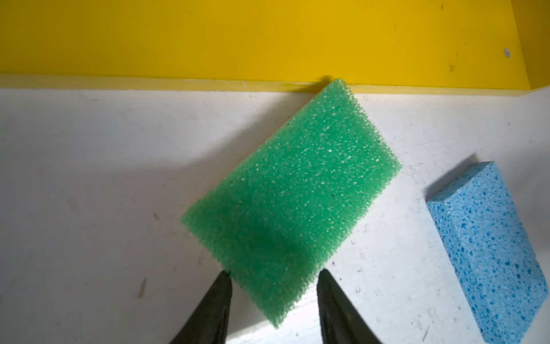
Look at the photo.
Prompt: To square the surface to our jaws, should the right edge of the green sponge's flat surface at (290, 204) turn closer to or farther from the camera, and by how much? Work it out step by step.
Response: Normal (right, down, forward): [0.26, -0.12, -0.96]
Line between the fingertips: [1.00, 0.00, 0.02]
Result: turn it closer to the camera by 14°

